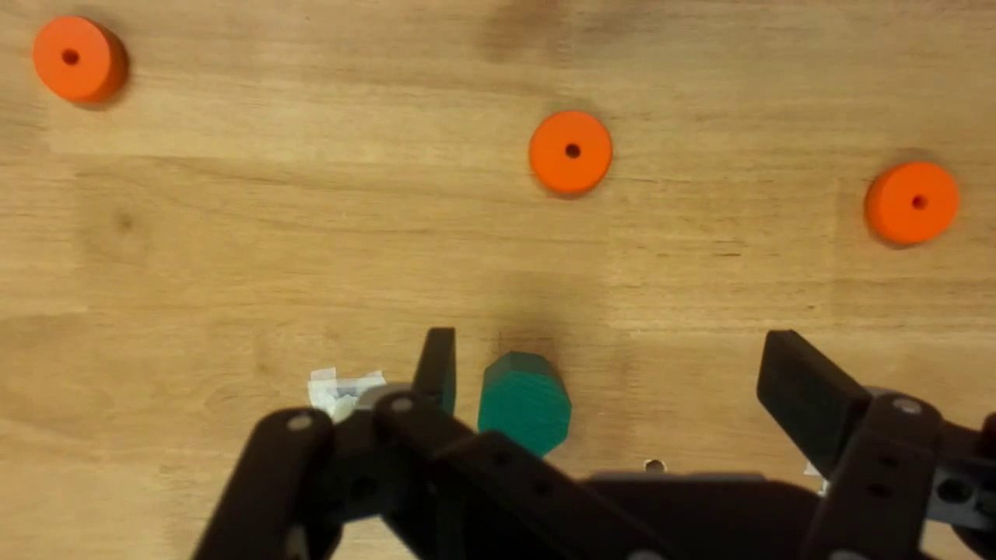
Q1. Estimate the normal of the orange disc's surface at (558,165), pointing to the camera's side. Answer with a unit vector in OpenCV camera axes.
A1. (-0.02, 0.06, -1.00)

